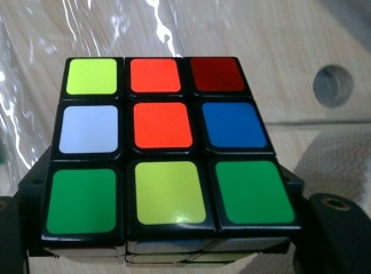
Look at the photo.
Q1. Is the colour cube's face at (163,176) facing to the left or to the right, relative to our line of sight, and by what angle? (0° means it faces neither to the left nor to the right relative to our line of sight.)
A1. Right by 7°

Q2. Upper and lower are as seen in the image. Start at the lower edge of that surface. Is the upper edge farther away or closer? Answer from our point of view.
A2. Farther away

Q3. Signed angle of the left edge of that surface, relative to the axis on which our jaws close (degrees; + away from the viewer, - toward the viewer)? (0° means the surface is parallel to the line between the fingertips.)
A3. 1

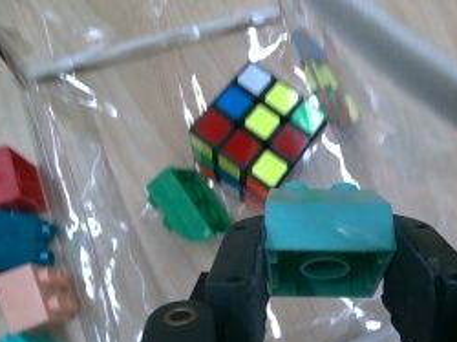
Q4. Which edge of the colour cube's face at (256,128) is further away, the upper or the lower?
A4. Upper

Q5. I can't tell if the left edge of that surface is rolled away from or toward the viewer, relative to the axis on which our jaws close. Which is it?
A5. Toward

